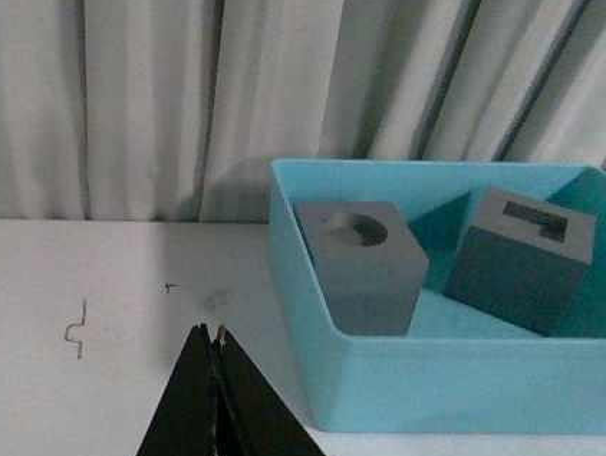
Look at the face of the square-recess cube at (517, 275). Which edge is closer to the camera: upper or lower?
upper
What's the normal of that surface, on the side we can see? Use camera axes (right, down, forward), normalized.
x=-0.39, y=0.45, z=-0.80
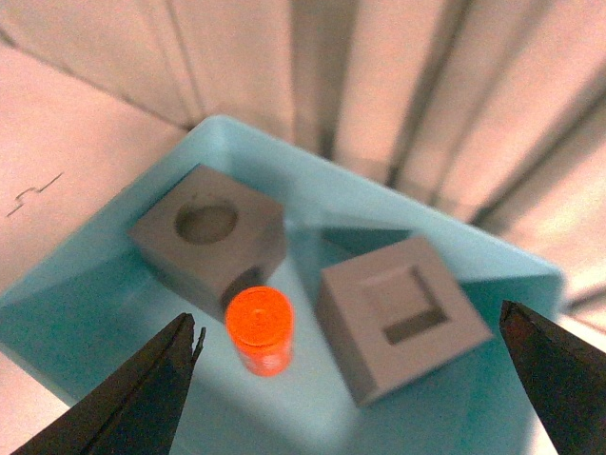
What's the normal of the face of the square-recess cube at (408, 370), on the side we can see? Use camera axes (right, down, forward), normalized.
x=0.05, y=-0.59, z=-0.81
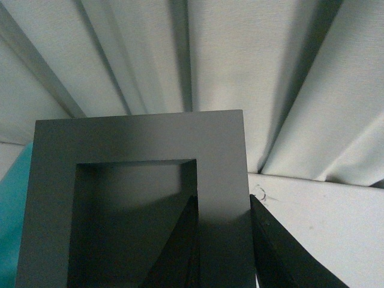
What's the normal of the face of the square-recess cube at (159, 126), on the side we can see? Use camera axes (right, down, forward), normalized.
x=-0.06, y=-0.25, z=-0.97
